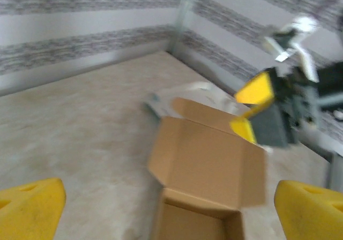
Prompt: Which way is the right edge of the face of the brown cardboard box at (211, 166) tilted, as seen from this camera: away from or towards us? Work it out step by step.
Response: Normal (right, down, forward): (0.20, -0.47, -0.86)
Result: Away.

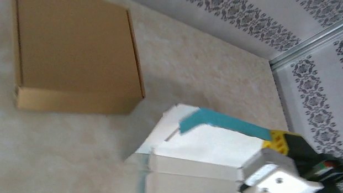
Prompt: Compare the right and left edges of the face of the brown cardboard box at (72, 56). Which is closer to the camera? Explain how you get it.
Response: Normal (right, down, forward): (0.58, -0.41, -0.71)
Result: Left.

